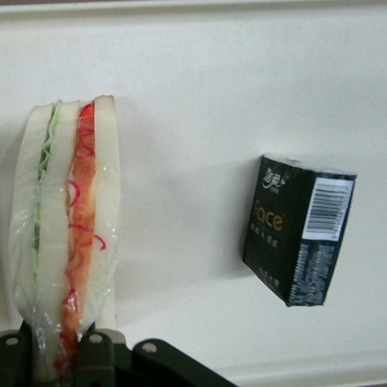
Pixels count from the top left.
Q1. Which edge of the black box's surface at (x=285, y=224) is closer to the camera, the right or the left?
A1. Right

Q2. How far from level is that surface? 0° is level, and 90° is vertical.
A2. 86°

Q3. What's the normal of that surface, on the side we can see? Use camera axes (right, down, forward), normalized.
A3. (-0.91, -0.07, -0.40)

